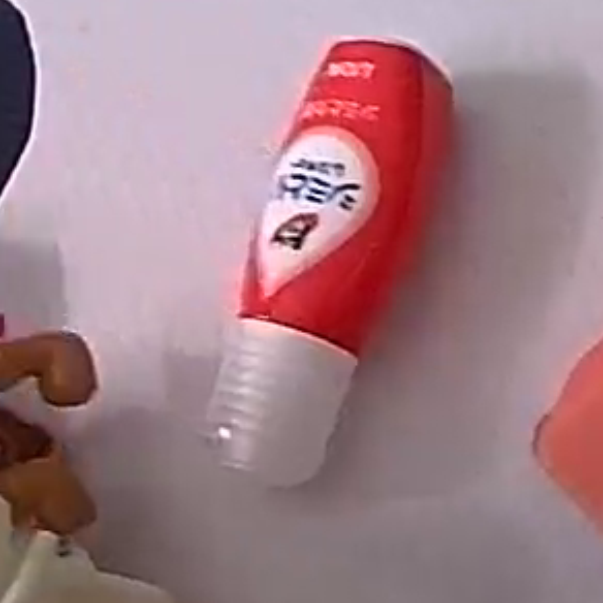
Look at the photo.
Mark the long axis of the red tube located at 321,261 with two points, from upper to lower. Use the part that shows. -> 397,40 and 246,480
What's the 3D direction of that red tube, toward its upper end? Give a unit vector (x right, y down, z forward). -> (0.32, -0.93, 0.15)
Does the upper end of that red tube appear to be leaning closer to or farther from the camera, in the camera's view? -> Farther
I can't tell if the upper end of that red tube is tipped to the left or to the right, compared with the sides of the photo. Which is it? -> Right
